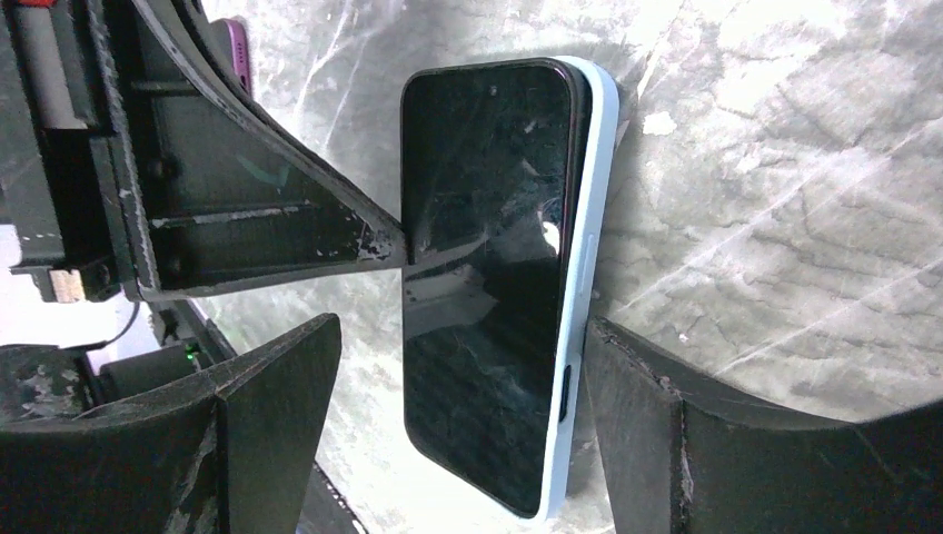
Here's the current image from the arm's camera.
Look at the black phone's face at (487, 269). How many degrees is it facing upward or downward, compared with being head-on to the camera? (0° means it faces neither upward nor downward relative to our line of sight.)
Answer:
down by 14°
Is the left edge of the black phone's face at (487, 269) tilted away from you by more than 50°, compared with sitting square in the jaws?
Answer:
no
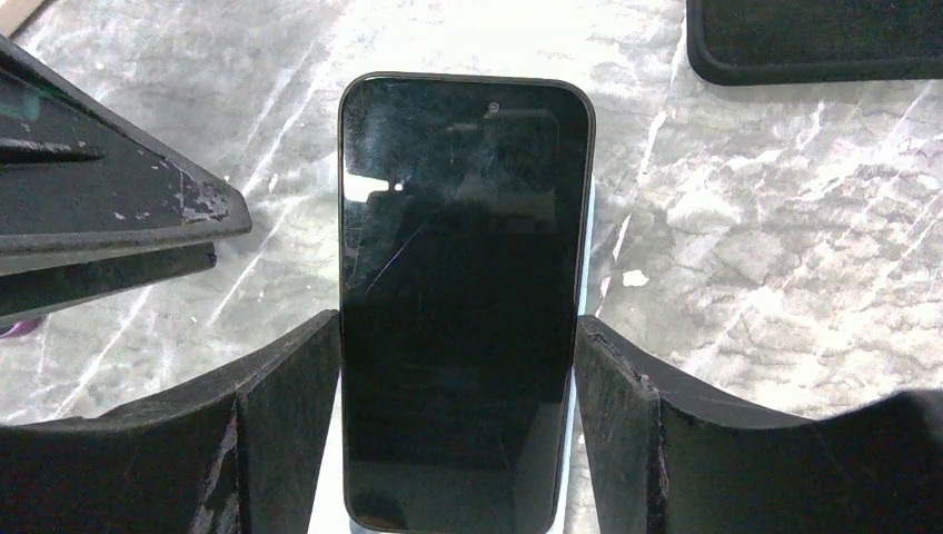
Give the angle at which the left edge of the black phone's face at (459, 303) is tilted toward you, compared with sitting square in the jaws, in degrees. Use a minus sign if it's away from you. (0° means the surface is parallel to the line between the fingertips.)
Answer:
-2
